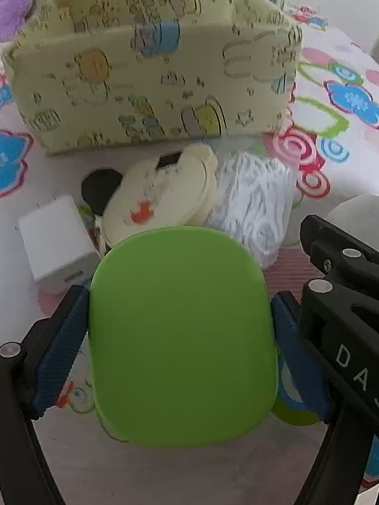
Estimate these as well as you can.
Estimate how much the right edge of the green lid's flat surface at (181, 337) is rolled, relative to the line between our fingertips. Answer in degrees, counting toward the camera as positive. 2
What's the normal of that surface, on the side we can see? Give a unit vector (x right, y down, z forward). [0.02, -0.33, -0.94]
